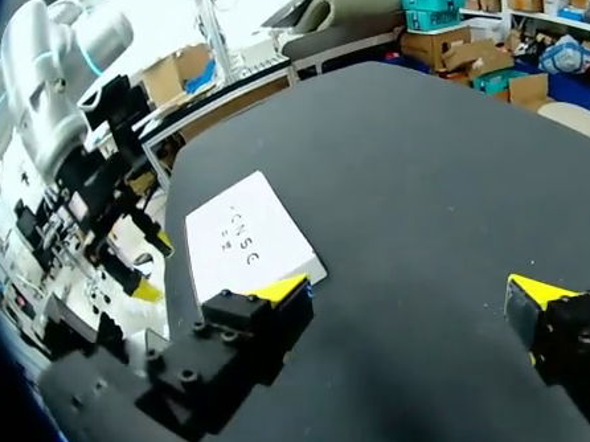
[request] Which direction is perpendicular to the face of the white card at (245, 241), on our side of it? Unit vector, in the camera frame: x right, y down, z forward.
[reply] x=-0.34, y=-0.67, z=-0.66
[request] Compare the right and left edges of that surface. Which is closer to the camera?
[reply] the right edge
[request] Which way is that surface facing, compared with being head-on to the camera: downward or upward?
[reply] upward
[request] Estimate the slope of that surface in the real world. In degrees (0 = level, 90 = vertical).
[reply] 2 degrees
